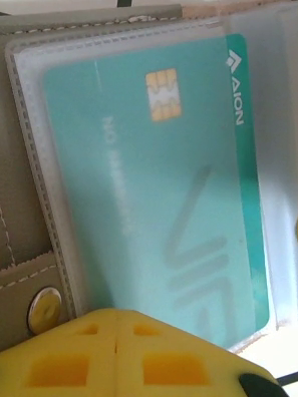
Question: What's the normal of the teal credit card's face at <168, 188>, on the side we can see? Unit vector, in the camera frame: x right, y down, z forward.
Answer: x=0.56, y=0.16, z=-0.81

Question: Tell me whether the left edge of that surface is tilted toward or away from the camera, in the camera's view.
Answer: Toward.

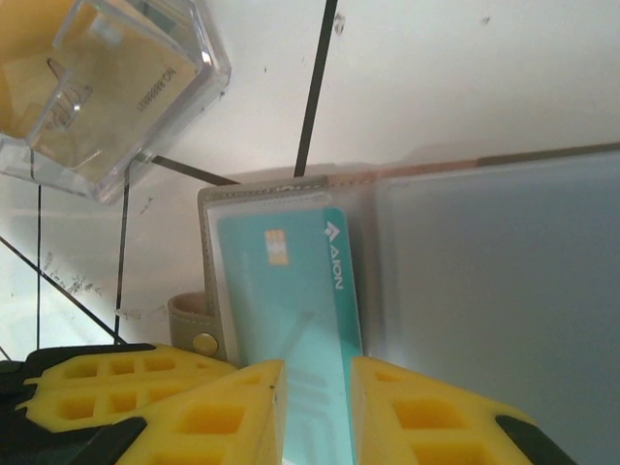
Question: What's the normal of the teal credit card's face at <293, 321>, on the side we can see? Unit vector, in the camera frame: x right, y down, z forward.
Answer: x=-0.59, y=0.14, z=-0.80

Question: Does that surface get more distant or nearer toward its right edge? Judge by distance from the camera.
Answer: Nearer.

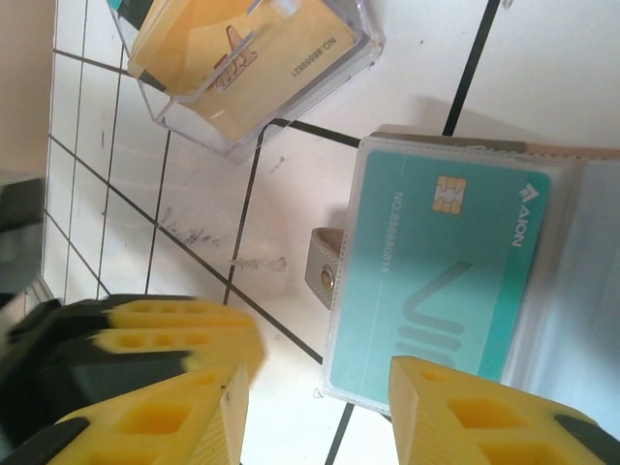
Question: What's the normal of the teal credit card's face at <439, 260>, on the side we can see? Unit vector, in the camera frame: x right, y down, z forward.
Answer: x=-0.37, y=0.13, z=-0.92

